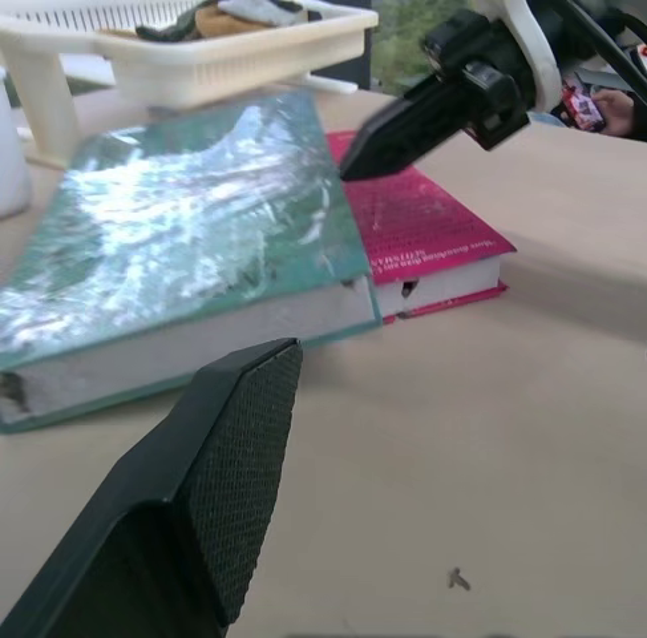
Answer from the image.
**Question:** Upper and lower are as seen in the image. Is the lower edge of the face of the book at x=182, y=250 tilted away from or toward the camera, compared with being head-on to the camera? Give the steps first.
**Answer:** Normal (right, down, forward): (-0.18, -0.74, -0.65)
Result: toward the camera

